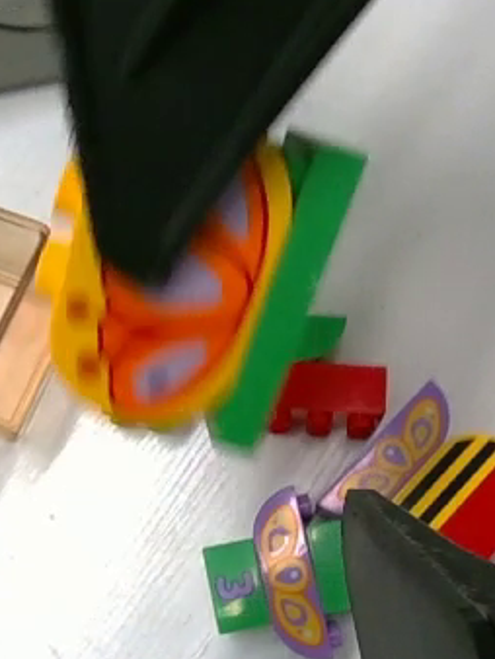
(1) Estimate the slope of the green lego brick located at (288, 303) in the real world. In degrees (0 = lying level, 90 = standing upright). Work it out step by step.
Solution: Ends: upper (340, 148); lower (239, 448)
Axis, lower to upper (right, down, forward): (0.29, -0.91, -0.29)
Up: (-0.04, -0.33, -0.94)
Result: 34°.
